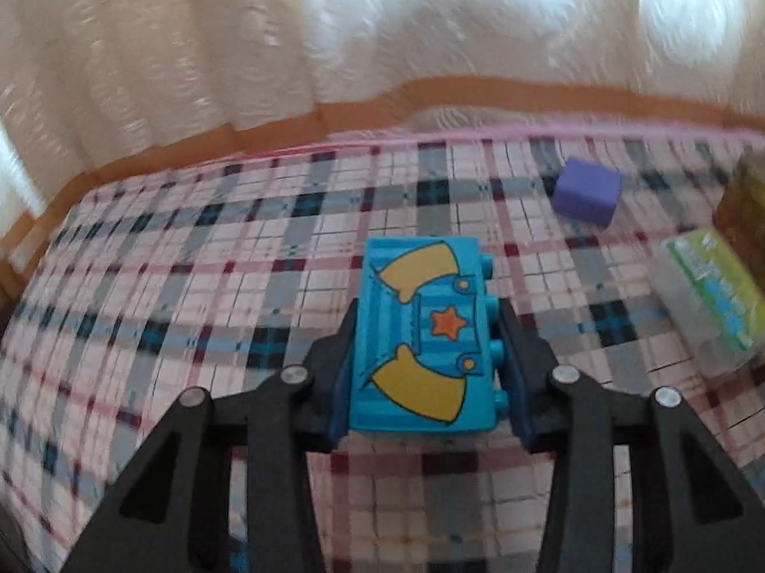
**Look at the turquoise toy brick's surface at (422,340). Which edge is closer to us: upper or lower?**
Lower.

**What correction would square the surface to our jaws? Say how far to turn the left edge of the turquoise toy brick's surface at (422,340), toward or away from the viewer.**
Turn it toward the viewer by 1 degree.

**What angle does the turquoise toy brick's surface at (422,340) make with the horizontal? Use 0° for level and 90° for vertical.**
7 degrees.

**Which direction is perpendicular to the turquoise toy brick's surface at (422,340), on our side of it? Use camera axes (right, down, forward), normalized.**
(-0.12, -0.49, -0.86)

